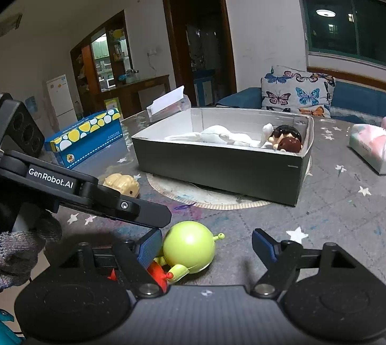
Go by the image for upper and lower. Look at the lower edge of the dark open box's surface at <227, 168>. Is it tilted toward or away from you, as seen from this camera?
away
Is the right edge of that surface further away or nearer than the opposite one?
nearer
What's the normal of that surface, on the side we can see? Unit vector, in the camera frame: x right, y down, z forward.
x=-0.53, y=0.52, z=-0.67
